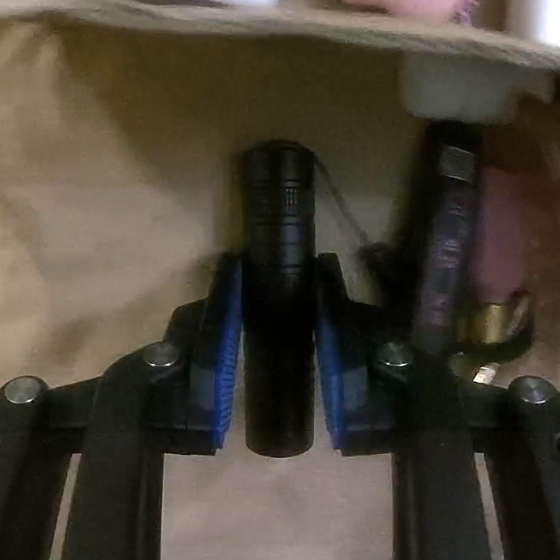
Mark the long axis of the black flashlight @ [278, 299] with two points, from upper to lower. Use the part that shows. [275, 139] and [282, 457]
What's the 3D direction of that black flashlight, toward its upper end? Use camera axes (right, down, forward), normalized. (-0.02, -1.00, -0.03)
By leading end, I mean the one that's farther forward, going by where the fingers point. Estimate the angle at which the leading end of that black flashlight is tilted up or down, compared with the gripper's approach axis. 59 degrees up
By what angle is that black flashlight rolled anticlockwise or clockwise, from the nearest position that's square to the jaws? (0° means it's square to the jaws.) 2 degrees anticlockwise
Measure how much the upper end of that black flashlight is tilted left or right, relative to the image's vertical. 1 degree left
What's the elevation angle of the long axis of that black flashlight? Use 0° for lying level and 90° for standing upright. 11 degrees
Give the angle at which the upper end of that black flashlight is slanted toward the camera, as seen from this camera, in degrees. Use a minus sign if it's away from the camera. 4
